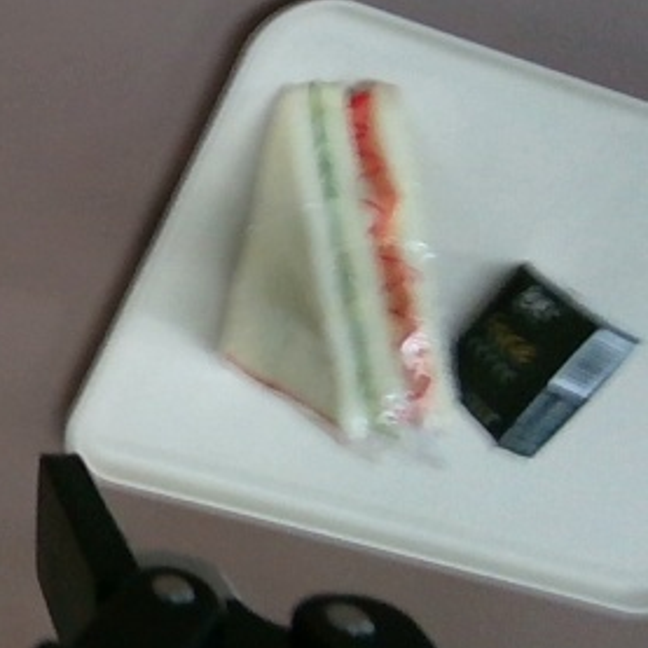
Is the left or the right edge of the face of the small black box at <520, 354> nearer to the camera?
The right edge.

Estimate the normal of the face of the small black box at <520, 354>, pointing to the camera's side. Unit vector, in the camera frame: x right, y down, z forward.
(-0.70, -0.33, -0.63)

